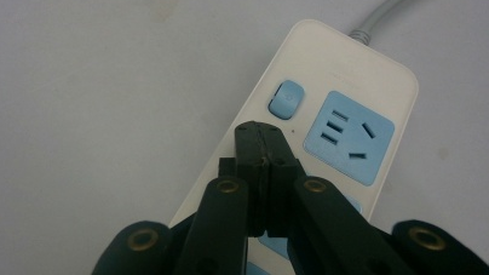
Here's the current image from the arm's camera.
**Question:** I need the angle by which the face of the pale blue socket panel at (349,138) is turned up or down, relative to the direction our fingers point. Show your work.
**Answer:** Normal (right, down, forward): x=0.11, y=-0.24, z=-0.96
Fingers: x=-0.05, y=-0.34, z=0.94
Result: up by 34 deg

